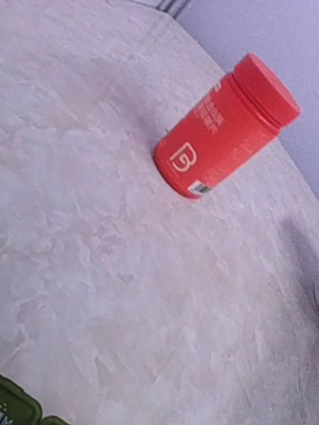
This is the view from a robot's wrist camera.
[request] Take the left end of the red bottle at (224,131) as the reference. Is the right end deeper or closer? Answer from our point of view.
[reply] closer
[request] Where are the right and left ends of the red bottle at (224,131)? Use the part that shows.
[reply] (277,78) and (169,184)
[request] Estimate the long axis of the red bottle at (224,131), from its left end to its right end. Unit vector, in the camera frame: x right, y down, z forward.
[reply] [0.66, -0.55, -0.51]
